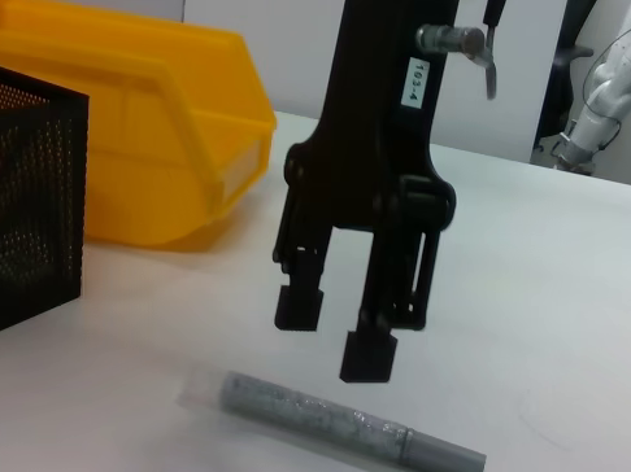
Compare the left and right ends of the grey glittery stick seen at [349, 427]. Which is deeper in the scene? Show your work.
Ends: left [220, 391]; right [484, 465]
Axis, right to left (right, down, forward): [-0.95, -0.20, 0.24]
Result: The left end

